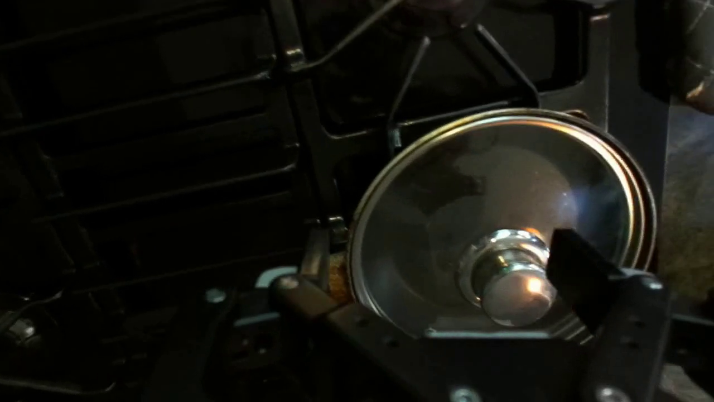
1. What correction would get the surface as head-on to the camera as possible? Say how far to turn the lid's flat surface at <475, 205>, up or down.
Turn it up by 27 deg.
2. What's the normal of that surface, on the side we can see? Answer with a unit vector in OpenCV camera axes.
x=0.00, y=0.43, z=-0.90
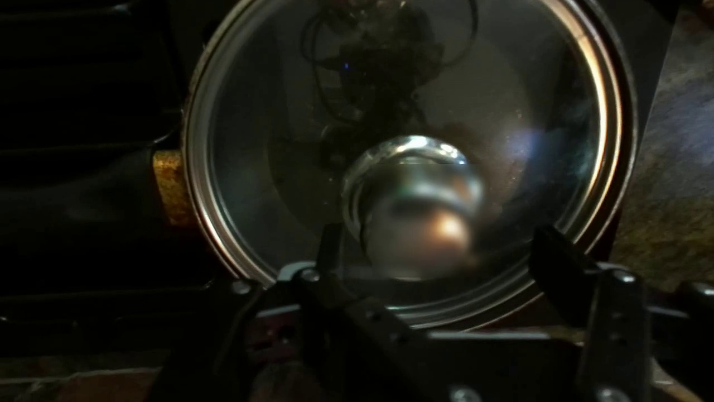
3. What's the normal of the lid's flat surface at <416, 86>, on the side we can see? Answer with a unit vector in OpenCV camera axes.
x=0.01, y=0.52, z=-0.85
